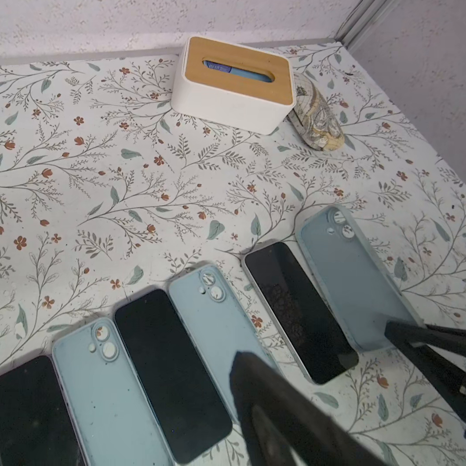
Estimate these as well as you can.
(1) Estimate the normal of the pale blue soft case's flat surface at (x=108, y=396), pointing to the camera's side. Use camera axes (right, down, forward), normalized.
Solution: (0.44, -0.40, -0.80)
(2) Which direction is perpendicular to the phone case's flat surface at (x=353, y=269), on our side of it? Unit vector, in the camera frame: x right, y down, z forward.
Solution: (-0.81, -0.06, -0.58)
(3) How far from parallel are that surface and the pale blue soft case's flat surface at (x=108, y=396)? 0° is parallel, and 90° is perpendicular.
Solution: 83°
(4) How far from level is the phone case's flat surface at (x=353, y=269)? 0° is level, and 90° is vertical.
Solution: 83°
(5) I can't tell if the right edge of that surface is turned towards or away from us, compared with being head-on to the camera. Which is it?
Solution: towards
